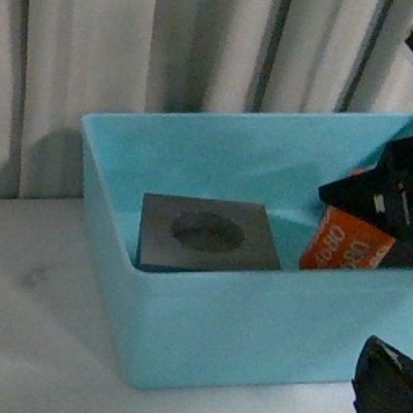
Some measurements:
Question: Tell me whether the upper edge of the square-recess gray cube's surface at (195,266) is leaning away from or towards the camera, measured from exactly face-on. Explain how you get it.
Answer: Normal (right, down, forward): [0.18, -0.84, -0.51]
Result: away

